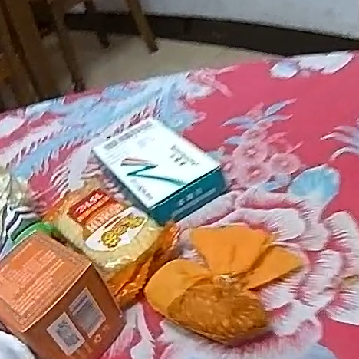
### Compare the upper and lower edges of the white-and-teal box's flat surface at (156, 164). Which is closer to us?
the lower edge

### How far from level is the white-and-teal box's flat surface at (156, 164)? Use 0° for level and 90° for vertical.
1 deg

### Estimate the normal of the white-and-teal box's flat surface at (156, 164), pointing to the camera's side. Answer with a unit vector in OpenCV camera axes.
[-0.25, -0.77, -0.59]

